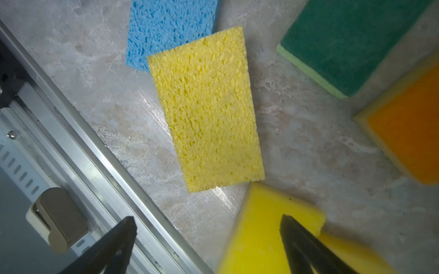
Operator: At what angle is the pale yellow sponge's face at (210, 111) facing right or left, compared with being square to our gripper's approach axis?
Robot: 8° left.
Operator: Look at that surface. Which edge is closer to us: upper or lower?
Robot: Upper.
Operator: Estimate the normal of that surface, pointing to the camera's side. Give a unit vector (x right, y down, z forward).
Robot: [-0.05, 0.31, -0.95]
